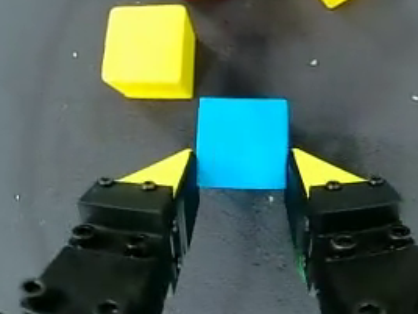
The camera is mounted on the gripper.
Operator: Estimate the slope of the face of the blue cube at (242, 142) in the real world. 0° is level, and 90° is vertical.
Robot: 2°.
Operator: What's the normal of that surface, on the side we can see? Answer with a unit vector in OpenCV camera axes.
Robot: [-0.10, 0.01, -0.99]
